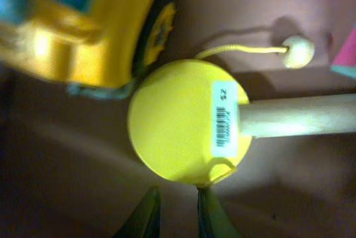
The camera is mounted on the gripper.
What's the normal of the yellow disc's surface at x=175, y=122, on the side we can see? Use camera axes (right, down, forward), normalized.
(-0.05, 0.17, -0.98)
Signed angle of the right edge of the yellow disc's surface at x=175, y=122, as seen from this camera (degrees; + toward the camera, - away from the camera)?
4
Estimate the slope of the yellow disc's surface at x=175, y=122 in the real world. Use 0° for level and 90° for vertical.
7 degrees
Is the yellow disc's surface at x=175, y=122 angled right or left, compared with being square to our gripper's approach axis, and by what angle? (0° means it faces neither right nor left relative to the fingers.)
4 degrees left
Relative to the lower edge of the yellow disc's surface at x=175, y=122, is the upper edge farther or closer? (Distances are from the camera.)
closer
